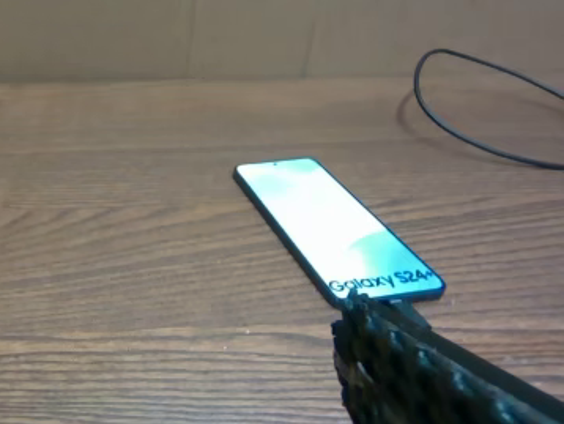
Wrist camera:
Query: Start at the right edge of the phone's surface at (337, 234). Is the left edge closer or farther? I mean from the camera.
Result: Closer
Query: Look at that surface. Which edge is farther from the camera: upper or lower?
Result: Upper
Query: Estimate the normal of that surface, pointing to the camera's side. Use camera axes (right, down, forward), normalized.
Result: [0.19, -0.80, -0.58]
